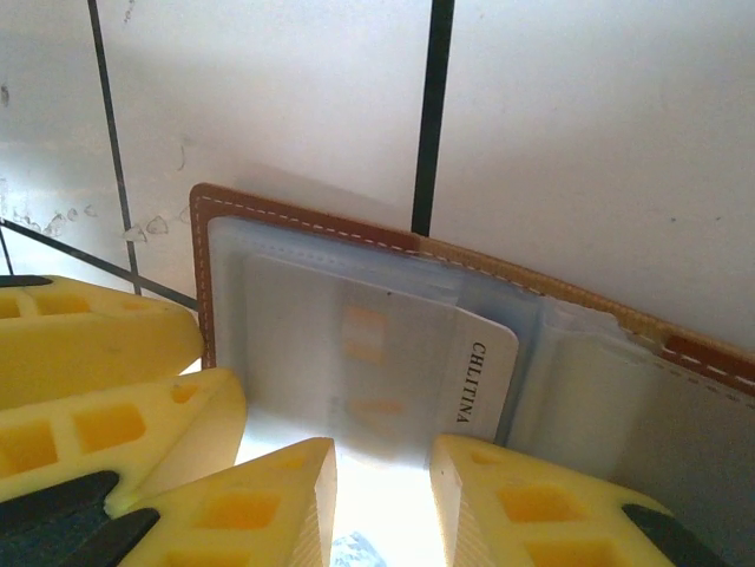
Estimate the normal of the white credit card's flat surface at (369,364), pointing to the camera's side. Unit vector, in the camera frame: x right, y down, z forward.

x=-0.45, y=0.31, z=-0.84

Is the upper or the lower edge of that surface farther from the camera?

Lower.

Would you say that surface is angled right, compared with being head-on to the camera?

No.

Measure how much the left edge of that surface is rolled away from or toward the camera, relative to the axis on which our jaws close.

Away by 26°.

